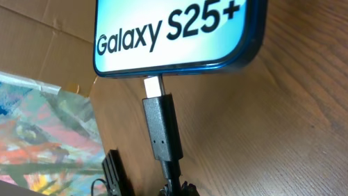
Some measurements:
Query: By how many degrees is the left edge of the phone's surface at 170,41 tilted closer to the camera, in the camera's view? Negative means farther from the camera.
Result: -40
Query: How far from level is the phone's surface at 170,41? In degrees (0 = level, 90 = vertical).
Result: 16 degrees.
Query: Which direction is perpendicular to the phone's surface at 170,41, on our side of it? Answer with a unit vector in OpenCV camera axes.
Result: (-0.61, -0.07, -0.79)
